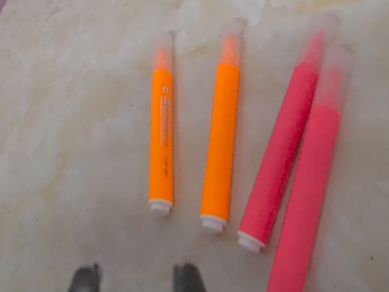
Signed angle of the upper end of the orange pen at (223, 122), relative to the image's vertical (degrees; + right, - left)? 5
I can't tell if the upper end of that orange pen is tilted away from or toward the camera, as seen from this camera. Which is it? away
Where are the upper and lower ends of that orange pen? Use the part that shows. (233, 18) and (213, 232)
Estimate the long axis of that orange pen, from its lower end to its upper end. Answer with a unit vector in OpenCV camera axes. x=0.14, y=-0.91, z=0.40
